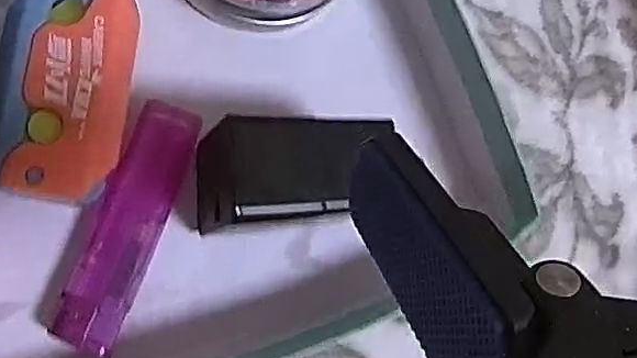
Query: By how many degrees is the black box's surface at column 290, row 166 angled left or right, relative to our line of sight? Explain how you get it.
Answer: Normal (right, down, forward): [0.44, -0.18, -0.88]
Result: right by 24 degrees
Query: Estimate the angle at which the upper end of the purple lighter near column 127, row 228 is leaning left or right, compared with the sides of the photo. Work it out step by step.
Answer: Ends: upper column 177, row 107; lower column 73, row 347
Result: right by 23 degrees
